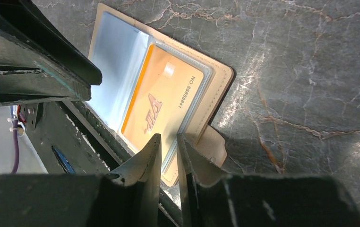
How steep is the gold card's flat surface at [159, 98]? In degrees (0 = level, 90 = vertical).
1 degree
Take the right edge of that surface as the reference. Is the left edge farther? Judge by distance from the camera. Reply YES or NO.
YES
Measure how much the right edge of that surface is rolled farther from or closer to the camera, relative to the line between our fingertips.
37 degrees closer to the camera
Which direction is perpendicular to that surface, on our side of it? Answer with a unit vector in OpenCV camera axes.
(-0.58, 0.04, -0.82)
